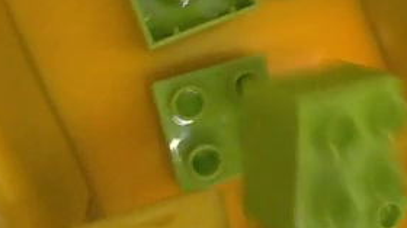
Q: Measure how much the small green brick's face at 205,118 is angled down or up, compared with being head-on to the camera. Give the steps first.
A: Normal (right, down, forward): [0.14, 0.05, -0.99]
Result: 3 degrees down
